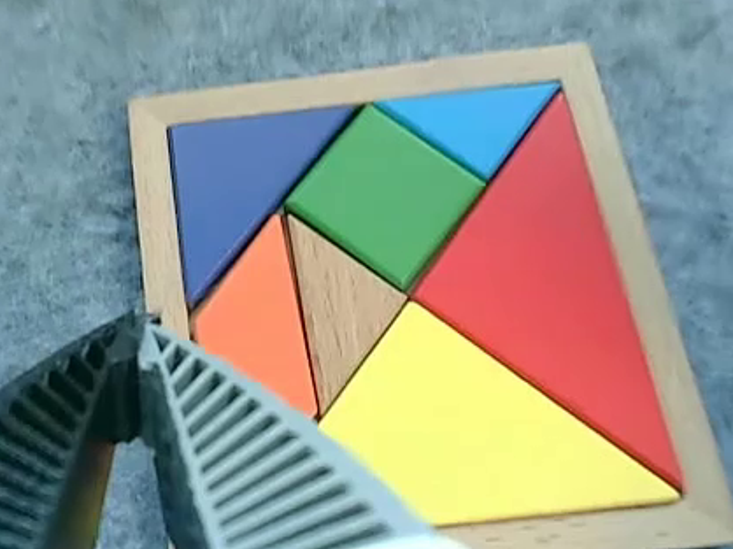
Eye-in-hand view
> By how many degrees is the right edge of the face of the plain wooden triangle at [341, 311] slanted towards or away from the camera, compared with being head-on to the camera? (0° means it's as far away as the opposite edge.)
away by 7°
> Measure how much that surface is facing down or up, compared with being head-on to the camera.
up by 14°
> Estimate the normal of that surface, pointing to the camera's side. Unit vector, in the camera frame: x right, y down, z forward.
x=0.15, y=-0.28, z=-0.95
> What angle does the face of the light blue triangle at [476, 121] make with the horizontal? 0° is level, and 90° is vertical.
2°
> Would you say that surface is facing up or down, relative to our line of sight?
up
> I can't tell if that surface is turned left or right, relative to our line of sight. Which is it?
right
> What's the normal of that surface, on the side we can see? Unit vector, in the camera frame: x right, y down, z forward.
x=0.14, y=-0.30, z=-0.94
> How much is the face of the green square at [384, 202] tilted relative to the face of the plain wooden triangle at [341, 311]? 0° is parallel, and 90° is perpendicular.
1°
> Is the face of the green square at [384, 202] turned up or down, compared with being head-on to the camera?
up
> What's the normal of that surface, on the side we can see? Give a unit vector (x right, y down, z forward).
x=0.14, y=-0.29, z=-0.95
